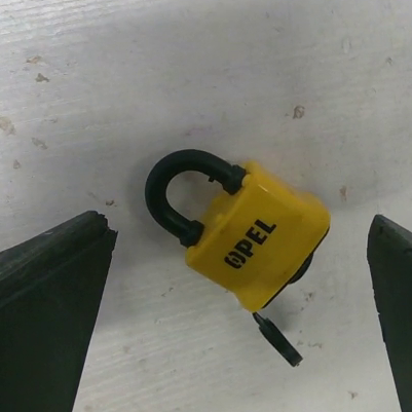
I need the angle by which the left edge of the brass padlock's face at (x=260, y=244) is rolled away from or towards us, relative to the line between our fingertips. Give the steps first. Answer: Normal (right, down, forward): [-0.06, 0.35, -0.93]
Line between the fingertips: [0.99, 0.01, -0.11]
Result: towards by 2°
